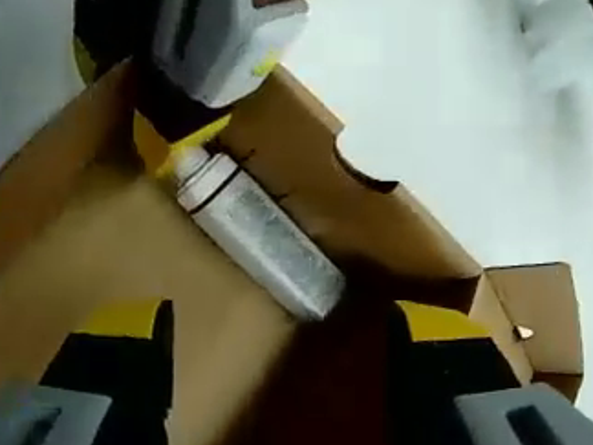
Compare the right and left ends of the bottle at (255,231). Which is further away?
the right end

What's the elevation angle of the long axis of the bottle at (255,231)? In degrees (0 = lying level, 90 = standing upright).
2 deg

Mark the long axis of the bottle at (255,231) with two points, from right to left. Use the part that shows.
(334,306) and (178,152)

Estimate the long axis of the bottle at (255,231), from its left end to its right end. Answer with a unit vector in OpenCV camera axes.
x=0.67, y=0.69, z=0.29

